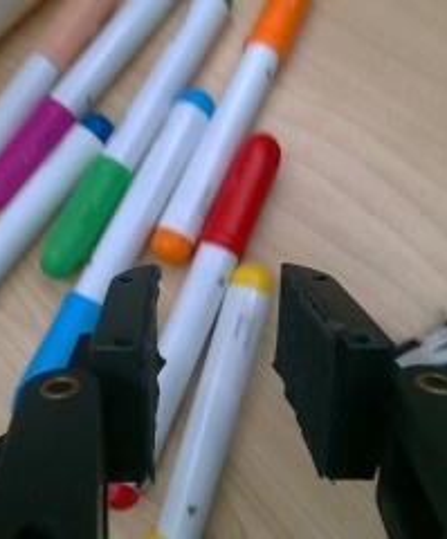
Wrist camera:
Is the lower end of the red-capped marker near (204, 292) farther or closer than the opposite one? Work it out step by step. Ends: lower (144, 454); upper (262, 132)
Axis, upper to lower (right, down, forward): x=-0.33, y=0.92, z=-0.21
Result: Closer
